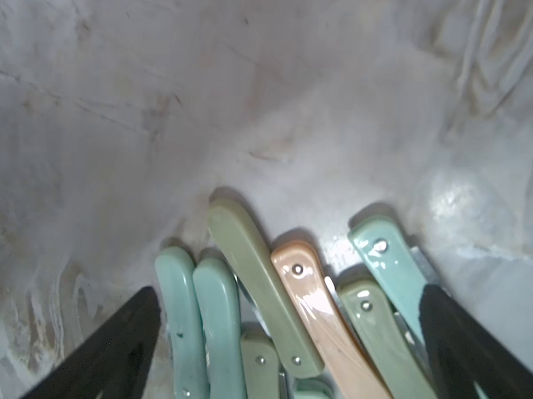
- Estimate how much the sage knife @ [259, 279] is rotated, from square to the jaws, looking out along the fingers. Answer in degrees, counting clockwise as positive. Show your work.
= Ends: upper [216, 194]; lower [312, 382]
Axis, lower to upper (right, down, forward): [-0.47, -0.86, -0.21]
Fingers: [0.08, -0.62, 0.78]
Result: -30
